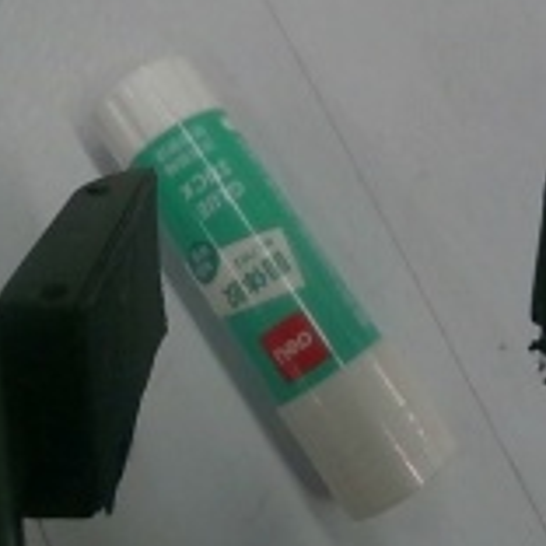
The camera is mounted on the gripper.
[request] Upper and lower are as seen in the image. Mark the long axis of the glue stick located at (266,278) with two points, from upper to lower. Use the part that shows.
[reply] (132,74) and (409,494)
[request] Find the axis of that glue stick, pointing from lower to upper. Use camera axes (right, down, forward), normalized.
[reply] x=-0.55, y=-0.83, z=0.03
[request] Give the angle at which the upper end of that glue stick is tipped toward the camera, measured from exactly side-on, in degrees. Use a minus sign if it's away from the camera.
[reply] -2
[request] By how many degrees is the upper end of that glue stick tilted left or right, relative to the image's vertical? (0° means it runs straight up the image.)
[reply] left by 33 deg
